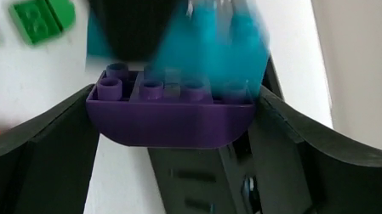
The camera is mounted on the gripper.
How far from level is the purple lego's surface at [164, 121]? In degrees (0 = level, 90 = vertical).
52 deg.

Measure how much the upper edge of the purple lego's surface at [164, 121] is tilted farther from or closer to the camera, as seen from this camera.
37 deg closer to the camera.

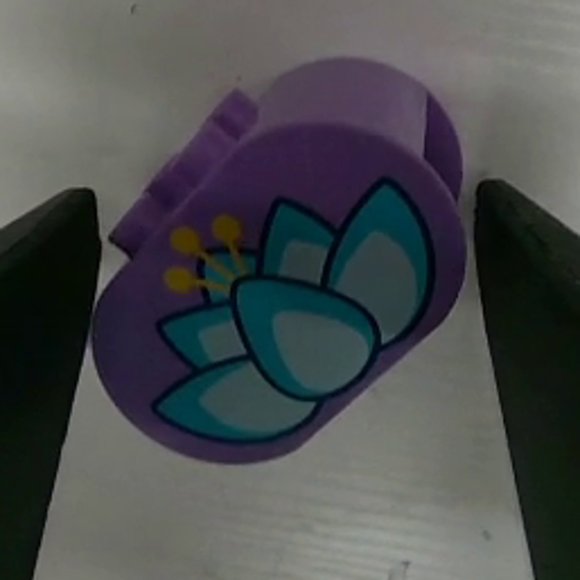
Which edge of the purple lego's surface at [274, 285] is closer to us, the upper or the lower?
The upper edge.

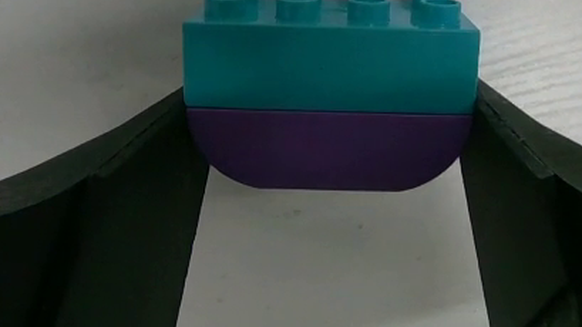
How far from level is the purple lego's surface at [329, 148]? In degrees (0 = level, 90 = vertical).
3 deg.

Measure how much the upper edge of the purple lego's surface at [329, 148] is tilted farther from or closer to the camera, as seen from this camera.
29 deg closer to the camera.

